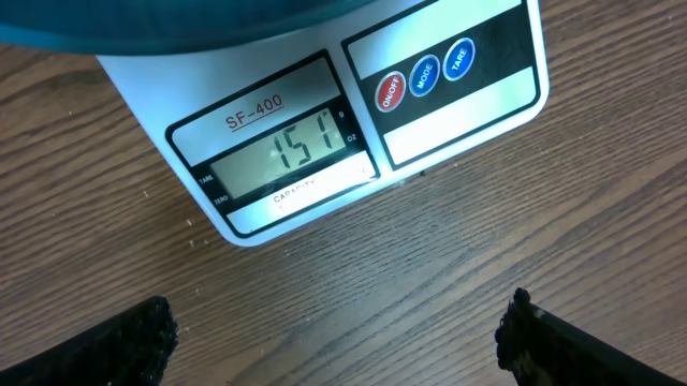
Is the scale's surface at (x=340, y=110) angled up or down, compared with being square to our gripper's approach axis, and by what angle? 0°.
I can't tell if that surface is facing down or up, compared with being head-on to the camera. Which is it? Down.
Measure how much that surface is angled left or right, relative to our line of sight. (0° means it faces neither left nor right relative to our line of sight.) Right by 8°.
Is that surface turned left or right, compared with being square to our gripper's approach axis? Right.
